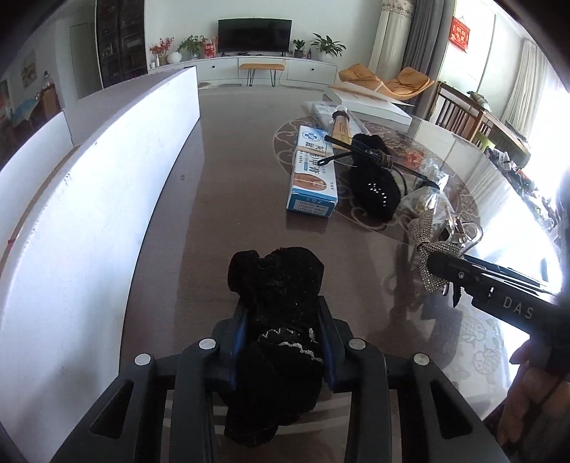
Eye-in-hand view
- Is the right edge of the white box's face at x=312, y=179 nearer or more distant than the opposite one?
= More distant.
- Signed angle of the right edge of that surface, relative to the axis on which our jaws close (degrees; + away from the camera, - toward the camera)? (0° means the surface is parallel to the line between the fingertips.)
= 7
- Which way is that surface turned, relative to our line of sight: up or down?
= Up.
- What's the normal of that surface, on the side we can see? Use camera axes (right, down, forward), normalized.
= [0.17, -0.60, -0.78]
